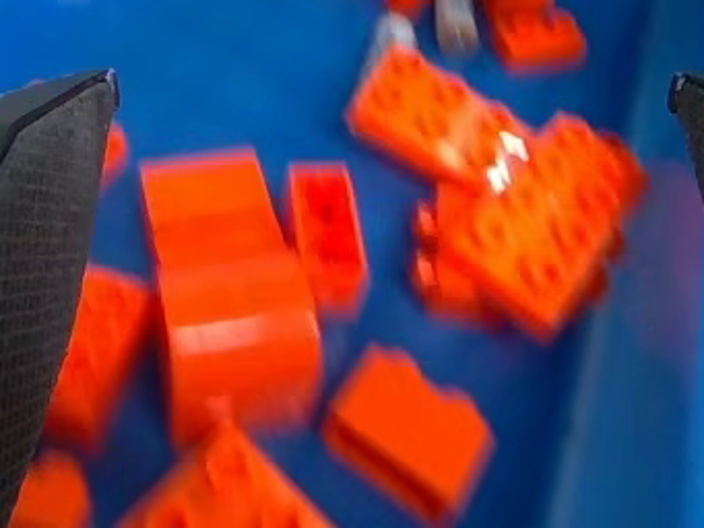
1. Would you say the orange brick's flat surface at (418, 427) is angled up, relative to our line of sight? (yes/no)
Yes
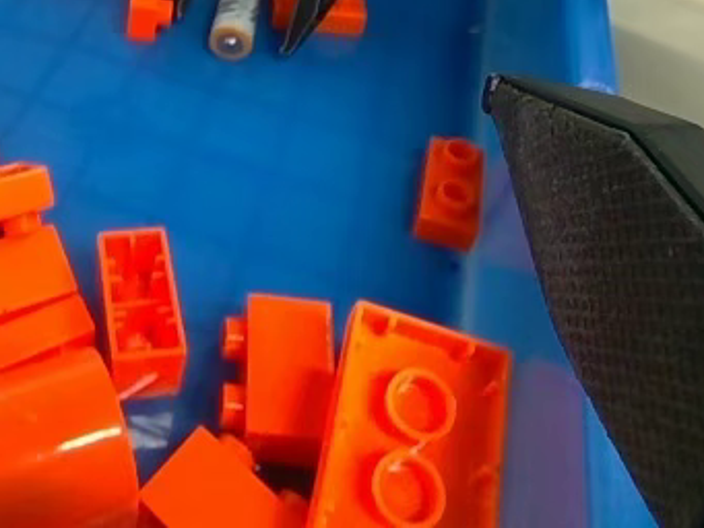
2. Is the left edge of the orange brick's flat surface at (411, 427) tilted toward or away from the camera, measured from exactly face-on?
Toward the camera
